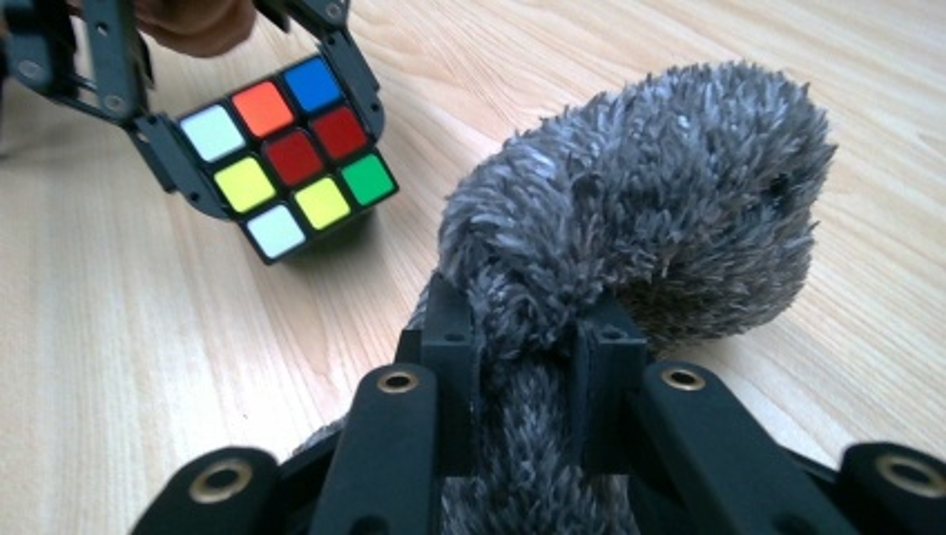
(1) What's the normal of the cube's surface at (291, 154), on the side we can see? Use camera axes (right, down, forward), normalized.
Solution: [0.33, 0.10, -0.94]
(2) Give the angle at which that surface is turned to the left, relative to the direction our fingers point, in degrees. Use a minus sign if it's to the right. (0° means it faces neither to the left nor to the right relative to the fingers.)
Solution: -19
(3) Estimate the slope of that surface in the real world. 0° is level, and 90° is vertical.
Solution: 49 degrees
